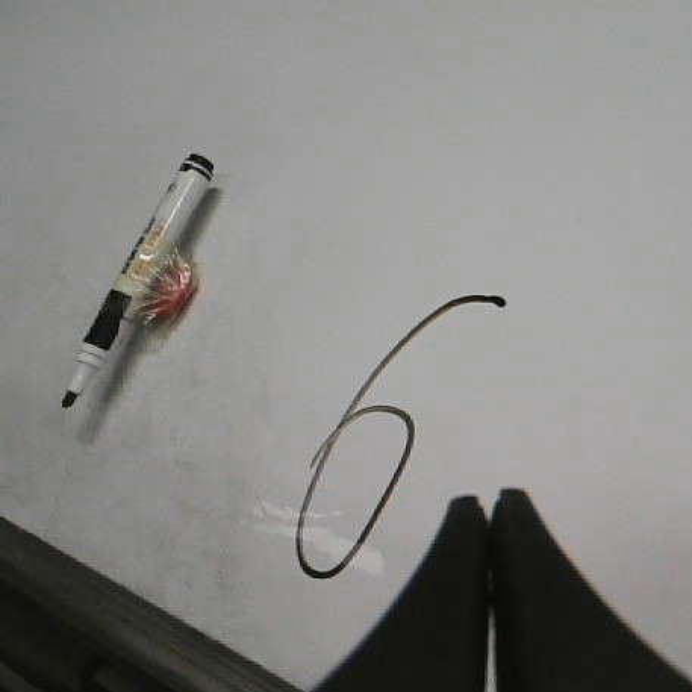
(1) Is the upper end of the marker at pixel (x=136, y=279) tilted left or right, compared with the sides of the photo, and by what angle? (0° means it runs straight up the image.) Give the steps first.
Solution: Ends: upper (x=204, y=157); lower (x=63, y=406)
Result: right by 30°
